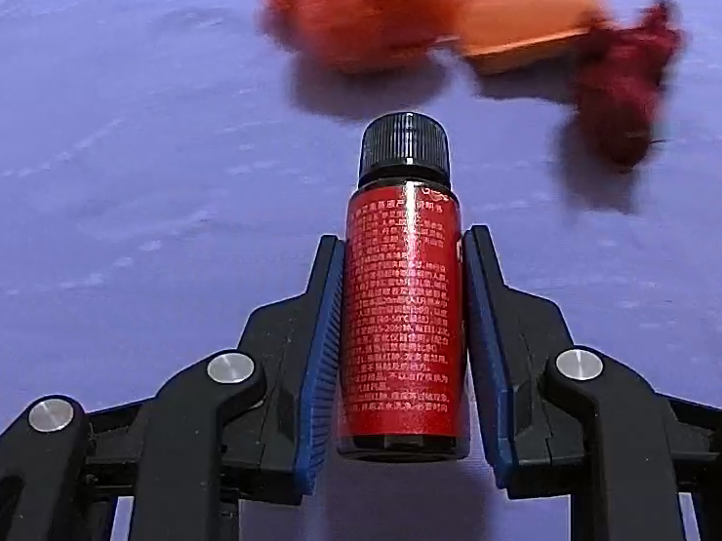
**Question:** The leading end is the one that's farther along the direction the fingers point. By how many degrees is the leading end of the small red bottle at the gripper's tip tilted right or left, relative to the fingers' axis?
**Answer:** 1° right.

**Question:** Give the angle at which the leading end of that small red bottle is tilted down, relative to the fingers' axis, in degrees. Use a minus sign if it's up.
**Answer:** -34

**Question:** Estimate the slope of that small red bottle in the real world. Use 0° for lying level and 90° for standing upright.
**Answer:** 3°.

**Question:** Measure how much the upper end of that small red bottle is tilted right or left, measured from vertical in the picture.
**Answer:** 1° right.

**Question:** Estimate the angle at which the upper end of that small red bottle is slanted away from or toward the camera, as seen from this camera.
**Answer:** 25° away.

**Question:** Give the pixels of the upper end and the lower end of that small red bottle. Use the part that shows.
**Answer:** (405, 112) and (399, 460)

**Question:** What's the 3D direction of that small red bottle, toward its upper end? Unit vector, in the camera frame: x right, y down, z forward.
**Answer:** [0.05, -0.91, 0.41]

